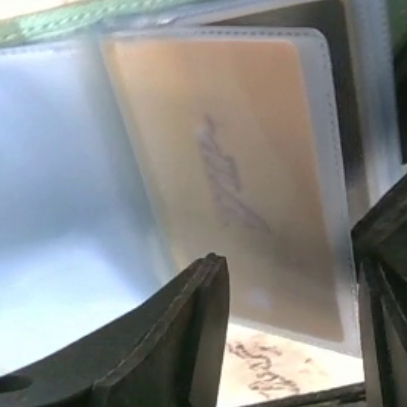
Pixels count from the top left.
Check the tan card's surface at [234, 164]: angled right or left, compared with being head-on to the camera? Left.
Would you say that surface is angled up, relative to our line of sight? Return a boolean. False
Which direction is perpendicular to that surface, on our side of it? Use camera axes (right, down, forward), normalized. [-0.60, 0.48, -0.64]
